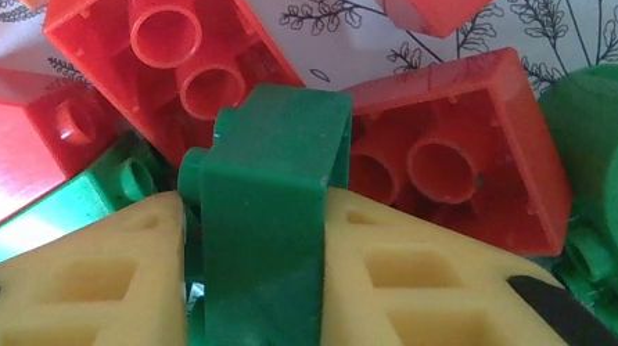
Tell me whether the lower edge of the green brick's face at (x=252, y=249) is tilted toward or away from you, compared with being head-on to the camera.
away

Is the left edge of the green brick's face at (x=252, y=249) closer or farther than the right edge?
farther

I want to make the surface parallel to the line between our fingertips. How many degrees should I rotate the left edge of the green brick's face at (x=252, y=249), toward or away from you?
turn it toward me by 15 degrees

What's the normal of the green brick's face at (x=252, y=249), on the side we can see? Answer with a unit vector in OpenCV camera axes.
(-0.15, 0.49, -0.86)

